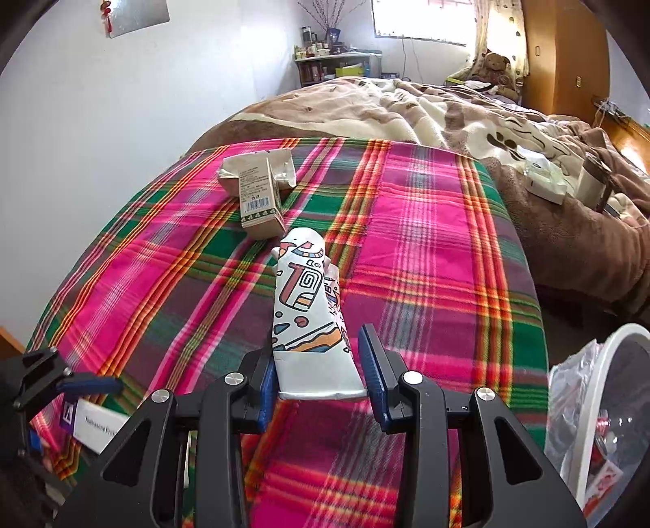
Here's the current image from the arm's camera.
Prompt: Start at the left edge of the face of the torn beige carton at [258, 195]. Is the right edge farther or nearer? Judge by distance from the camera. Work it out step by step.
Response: Normal (right, down, forward): x=-0.10, y=-0.31, z=-0.95
Result: nearer

